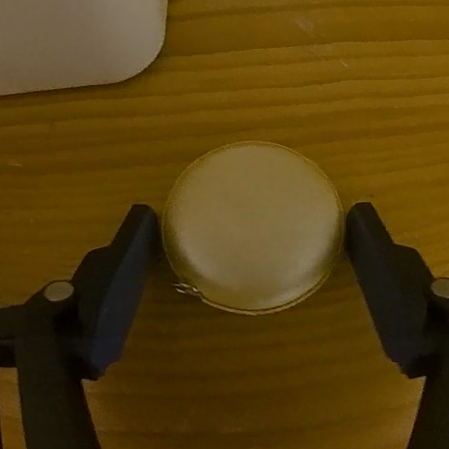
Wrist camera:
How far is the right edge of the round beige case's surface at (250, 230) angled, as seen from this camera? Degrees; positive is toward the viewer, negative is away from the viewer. 1
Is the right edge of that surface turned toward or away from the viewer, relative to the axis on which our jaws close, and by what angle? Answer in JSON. {"direction": "toward", "degrees": 1}
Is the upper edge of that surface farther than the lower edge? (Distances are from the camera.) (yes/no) yes
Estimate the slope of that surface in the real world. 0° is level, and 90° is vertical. 1 degree
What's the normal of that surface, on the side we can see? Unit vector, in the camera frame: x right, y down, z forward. (-0.07, -0.28, -0.96)
